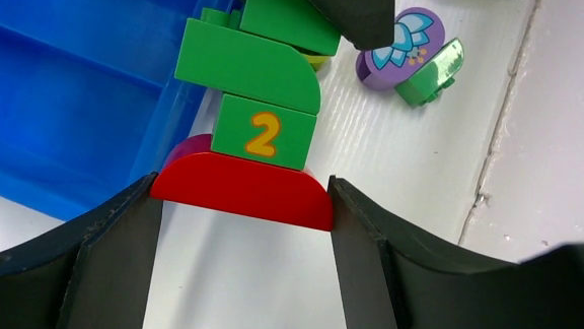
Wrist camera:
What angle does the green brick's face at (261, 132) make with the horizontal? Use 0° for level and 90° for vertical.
16 degrees
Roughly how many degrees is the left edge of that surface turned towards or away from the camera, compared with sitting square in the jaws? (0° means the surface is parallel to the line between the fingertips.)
6 degrees towards the camera
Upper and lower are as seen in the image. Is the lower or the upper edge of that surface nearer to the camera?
The upper edge
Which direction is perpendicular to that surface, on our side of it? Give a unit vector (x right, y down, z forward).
x=0.18, y=0.25, z=-0.95
